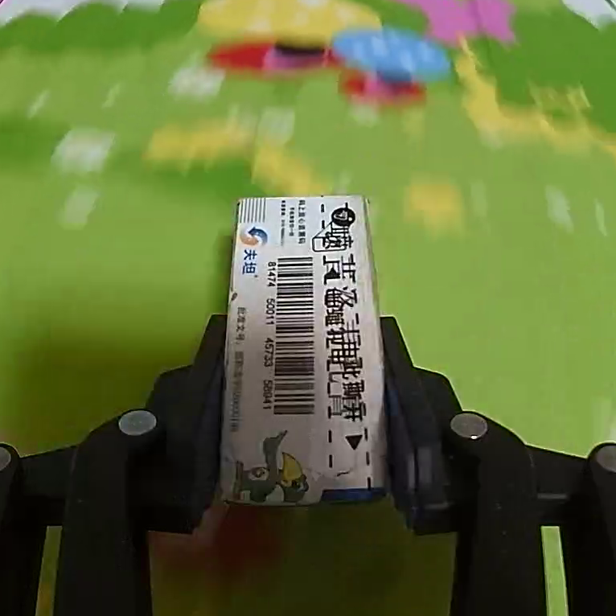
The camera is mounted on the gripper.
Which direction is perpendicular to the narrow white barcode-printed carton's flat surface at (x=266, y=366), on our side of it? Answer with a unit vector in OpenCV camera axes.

[-0.09, -0.48, -0.87]

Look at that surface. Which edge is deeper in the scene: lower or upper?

the upper edge

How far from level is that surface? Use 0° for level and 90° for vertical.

13°

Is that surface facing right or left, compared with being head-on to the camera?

left

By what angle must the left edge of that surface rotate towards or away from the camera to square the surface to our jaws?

turn it 7° towards the camera

